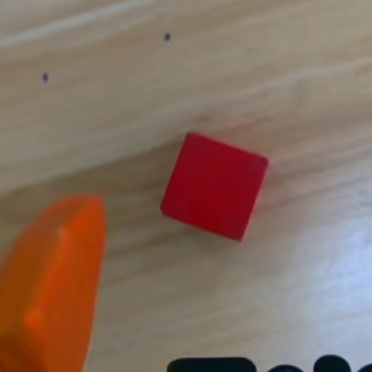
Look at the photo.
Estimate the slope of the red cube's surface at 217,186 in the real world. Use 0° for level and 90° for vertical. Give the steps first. Normal (right, down, forward): (-0.16, 0.19, -0.97)
Up: (-0.13, 0.01, -0.99)
Result: 10°
